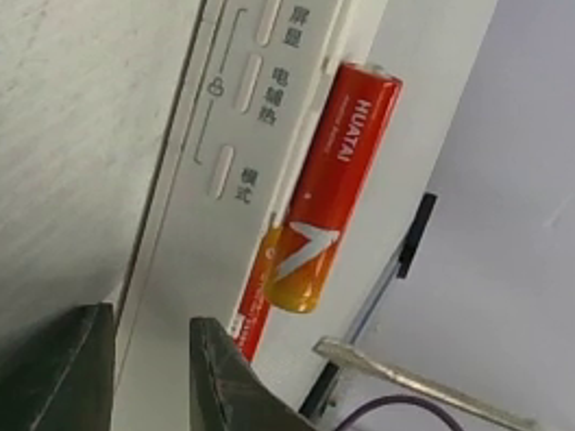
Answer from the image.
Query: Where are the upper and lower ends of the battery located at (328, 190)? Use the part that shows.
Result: (373, 67) and (284, 309)
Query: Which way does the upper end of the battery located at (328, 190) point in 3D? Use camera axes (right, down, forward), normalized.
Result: x=0.30, y=-0.86, z=-0.41
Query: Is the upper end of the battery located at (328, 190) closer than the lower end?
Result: yes
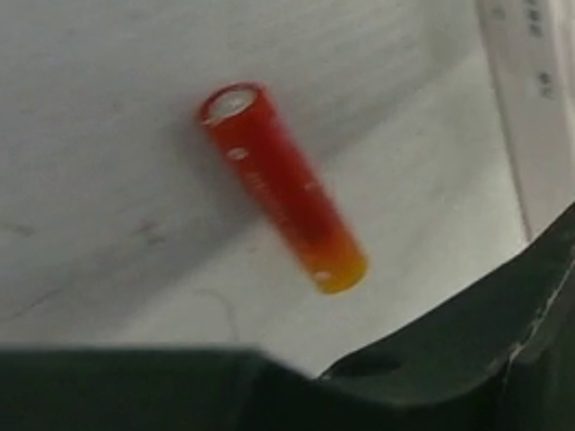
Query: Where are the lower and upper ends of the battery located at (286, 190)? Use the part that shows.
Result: (351, 286) and (219, 90)
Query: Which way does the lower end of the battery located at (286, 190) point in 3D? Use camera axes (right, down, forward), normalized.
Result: x=0.43, y=0.67, z=0.61
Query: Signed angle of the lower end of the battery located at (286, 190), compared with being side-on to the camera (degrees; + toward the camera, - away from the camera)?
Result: -37
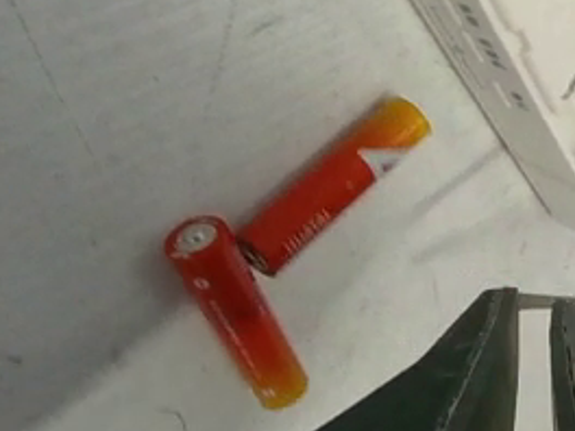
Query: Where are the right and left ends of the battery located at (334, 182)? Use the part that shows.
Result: (417, 107) and (247, 260)
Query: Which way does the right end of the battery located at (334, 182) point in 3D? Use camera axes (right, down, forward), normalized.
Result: x=0.70, y=-0.65, z=0.31
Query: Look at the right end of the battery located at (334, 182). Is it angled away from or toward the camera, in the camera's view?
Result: away
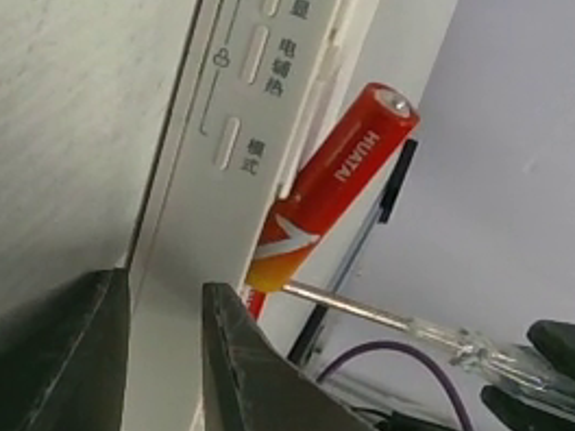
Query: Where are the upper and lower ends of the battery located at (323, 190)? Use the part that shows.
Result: (397, 91) and (250, 286)
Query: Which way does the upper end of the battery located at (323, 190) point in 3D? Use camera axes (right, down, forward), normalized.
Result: x=0.52, y=-0.70, z=-0.49
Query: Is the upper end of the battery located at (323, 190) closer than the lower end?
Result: yes
